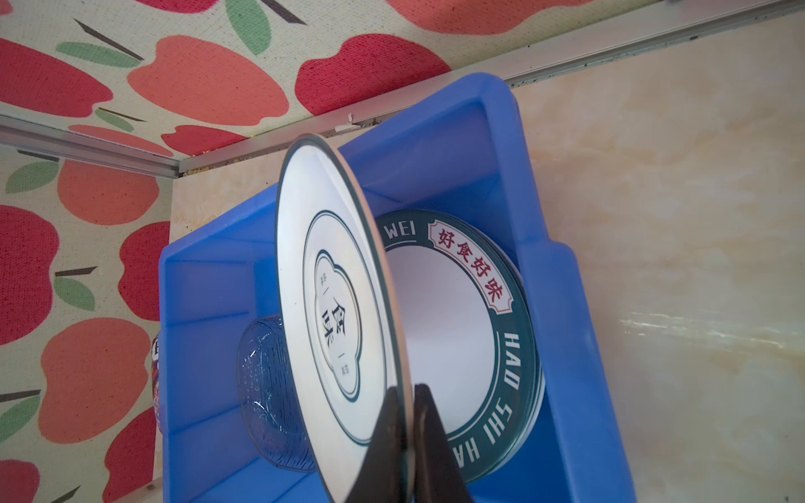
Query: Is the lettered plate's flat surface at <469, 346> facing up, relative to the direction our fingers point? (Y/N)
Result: Y
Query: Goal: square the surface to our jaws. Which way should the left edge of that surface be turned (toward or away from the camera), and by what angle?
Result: Turn it toward the camera by 33 degrees
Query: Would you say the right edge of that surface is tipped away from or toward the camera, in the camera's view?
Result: Toward
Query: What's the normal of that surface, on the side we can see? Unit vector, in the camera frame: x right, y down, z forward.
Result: (-0.55, -0.01, -0.84)
